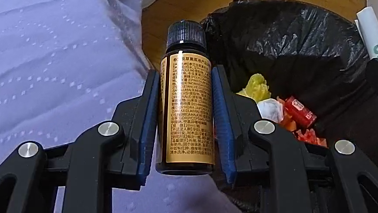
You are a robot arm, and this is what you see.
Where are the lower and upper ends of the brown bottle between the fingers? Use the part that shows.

(186, 174) and (185, 20)

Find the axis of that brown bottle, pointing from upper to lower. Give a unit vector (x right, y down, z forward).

(0.01, 0.94, -0.34)

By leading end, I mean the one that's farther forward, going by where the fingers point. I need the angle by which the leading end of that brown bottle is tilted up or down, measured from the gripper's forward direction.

34° up.

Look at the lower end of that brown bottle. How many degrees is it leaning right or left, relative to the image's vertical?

0°.

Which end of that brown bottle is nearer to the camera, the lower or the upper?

Lower.

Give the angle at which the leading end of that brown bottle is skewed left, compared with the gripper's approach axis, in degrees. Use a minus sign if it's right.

0

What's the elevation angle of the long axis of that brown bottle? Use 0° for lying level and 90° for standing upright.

6°.

